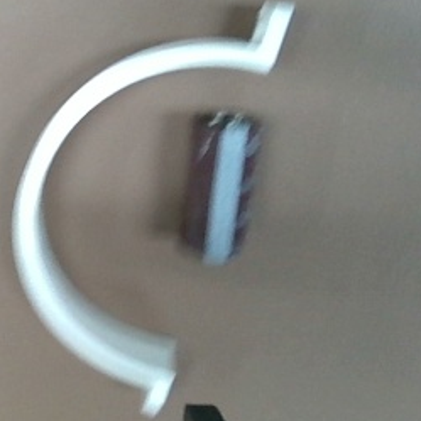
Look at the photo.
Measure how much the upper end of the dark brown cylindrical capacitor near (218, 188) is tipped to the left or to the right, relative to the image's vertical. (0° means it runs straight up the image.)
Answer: 7 degrees right
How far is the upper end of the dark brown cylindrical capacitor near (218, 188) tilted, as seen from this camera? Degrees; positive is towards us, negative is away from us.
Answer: 20
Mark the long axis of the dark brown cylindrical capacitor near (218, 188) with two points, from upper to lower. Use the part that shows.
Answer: (227, 111) and (209, 263)
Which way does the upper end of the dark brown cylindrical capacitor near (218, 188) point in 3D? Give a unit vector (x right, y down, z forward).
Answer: [0.10, -0.92, -0.37]
